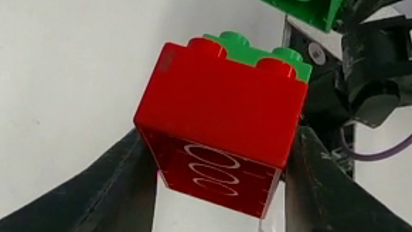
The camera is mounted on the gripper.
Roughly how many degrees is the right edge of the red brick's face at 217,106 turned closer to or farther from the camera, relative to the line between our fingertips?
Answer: Farther by 1 deg.
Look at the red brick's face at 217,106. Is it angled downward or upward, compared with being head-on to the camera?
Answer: Up.
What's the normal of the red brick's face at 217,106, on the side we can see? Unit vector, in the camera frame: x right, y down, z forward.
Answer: (-0.02, -0.34, -0.94)
